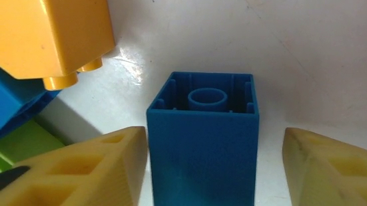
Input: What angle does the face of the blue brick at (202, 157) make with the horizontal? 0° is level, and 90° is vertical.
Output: 2°.
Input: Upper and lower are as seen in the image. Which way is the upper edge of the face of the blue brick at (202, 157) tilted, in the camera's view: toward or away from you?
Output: Toward.
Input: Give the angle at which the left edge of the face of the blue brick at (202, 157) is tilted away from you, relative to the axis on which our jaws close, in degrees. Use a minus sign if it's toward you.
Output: 4
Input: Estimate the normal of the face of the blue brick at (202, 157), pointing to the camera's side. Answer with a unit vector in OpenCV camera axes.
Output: x=-0.17, y=0.43, z=-0.89
